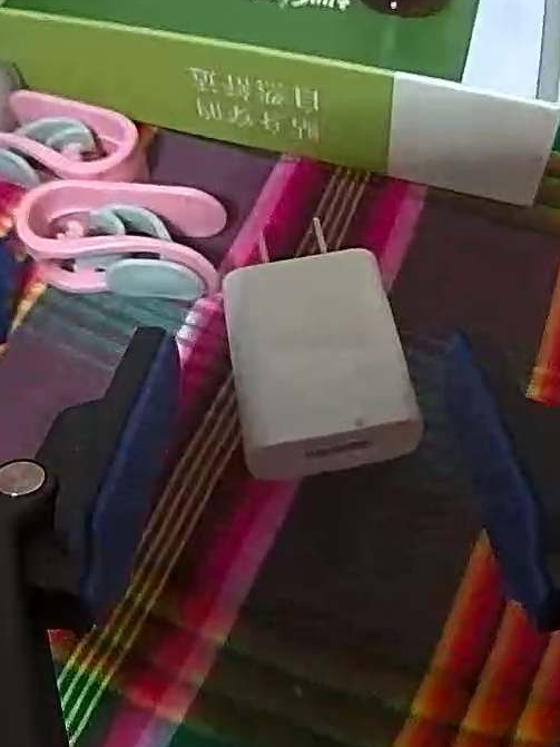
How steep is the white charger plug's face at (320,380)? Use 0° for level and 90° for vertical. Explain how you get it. Normal (right, down, forward): (-0.09, -0.35, -0.93)
Up: (-0.07, -0.39, -0.92)
Result: 3 degrees
